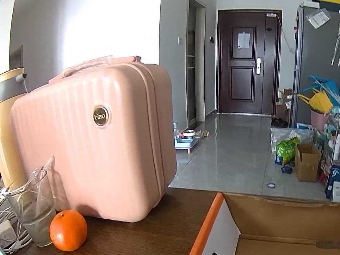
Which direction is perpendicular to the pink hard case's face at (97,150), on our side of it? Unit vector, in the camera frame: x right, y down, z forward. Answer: [-0.35, 0.28, -0.90]
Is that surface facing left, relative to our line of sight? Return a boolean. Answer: True
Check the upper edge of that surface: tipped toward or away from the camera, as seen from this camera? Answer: Toward the camera
